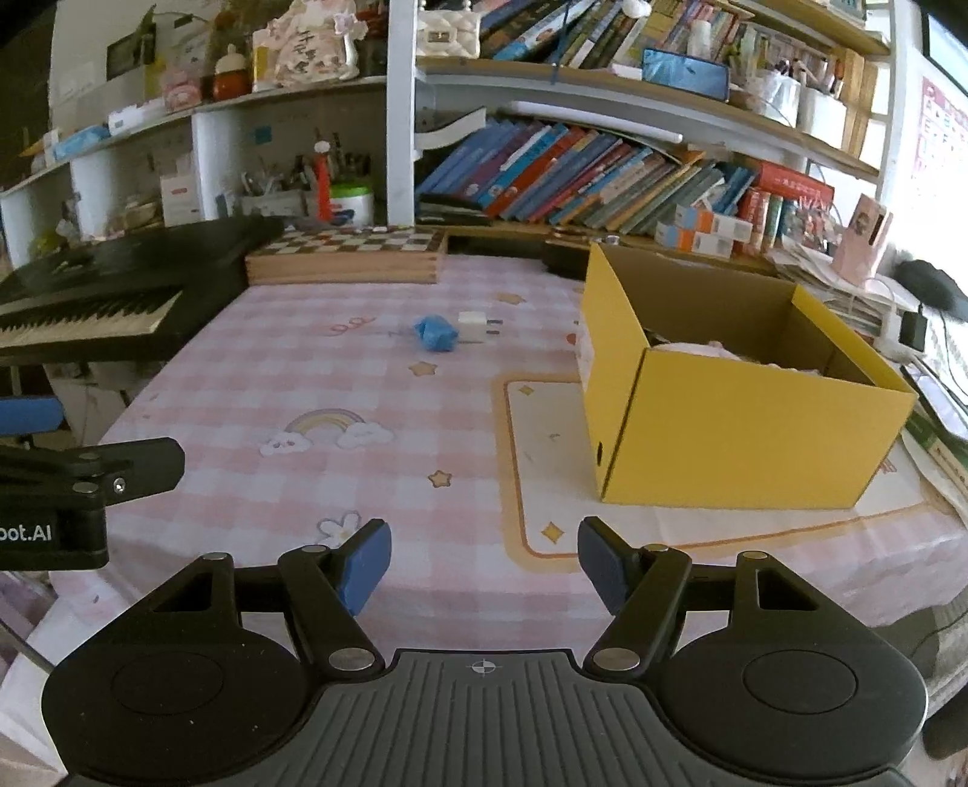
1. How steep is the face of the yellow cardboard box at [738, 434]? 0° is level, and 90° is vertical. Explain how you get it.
Normal (right, down, forward): [-0.09, 0.56, -0.82]
Up: [0.05, -0.82, -0.57]
Result: 90 degrees
